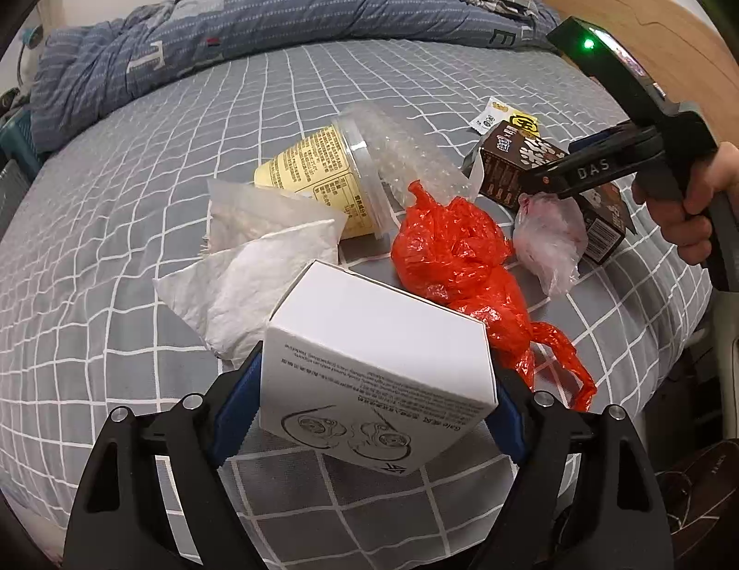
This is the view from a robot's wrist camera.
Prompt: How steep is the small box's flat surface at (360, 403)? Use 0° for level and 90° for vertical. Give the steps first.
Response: Normal (right, down, forward): [-0.17, 0.48, -0.86]
Up: [0.01, -0.51, -0.86]
Result: 60°

